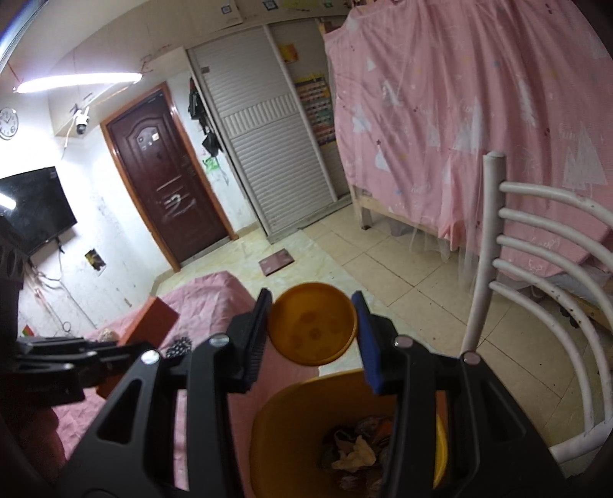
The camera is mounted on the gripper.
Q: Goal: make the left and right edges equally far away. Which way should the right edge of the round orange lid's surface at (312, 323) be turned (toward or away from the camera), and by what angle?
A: turn it 1° away from the camera
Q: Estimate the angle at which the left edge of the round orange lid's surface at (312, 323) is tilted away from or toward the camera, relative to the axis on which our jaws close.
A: 2° away
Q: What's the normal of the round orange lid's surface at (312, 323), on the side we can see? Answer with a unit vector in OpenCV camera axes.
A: x=-0.05, y=-0.39, z=-0.92
